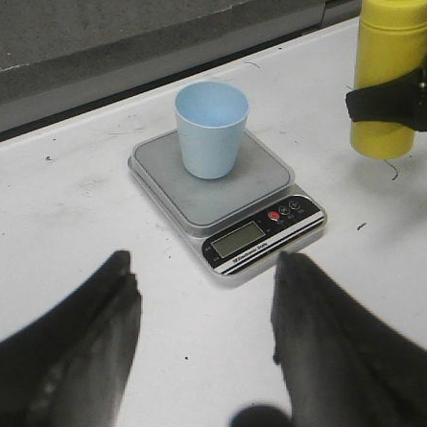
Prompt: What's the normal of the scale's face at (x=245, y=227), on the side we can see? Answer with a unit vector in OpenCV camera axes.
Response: x=0.12, y=-0.59, z=-0.80

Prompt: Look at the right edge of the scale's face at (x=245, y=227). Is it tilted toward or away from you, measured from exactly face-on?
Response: away

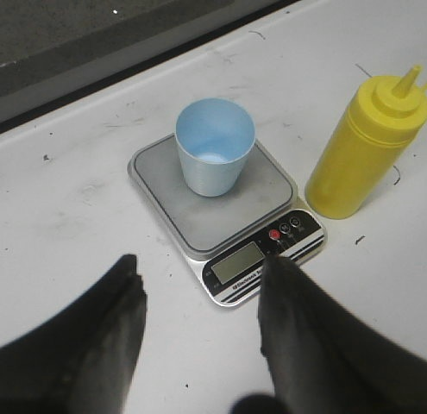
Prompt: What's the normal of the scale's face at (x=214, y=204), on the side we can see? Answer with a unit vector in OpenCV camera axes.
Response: x=0.07, y=-0.46, z=-0.89

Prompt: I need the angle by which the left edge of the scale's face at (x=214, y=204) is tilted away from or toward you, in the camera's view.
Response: 5 degrees toward

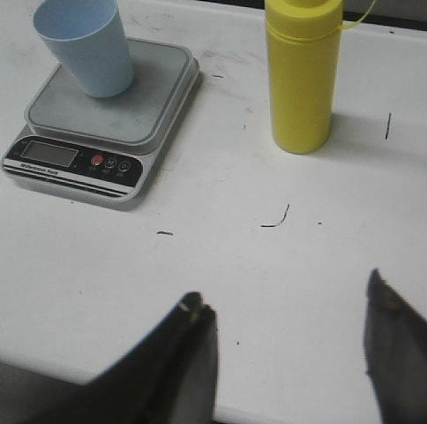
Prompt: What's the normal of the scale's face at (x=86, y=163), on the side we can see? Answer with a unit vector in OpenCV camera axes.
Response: x=-0.18, y=-0.39, z=-0.90

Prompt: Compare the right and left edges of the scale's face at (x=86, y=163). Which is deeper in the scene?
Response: left

